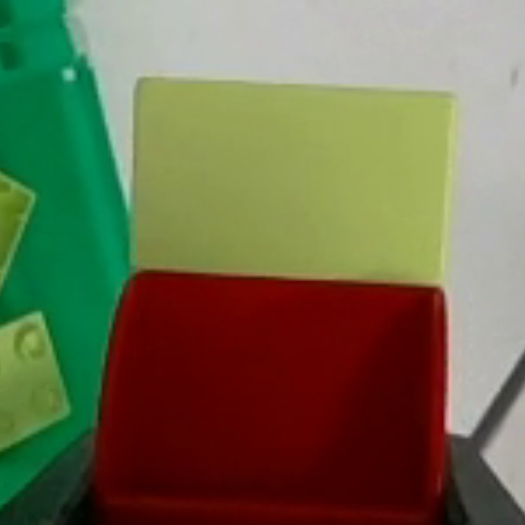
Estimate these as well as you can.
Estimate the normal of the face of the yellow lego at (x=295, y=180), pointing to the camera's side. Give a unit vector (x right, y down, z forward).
[-0.09, 0.06, -0.99]
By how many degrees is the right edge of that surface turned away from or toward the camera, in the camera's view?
Toward by 4 degrees.
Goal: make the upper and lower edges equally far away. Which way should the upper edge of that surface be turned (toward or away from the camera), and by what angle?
0 degrees.
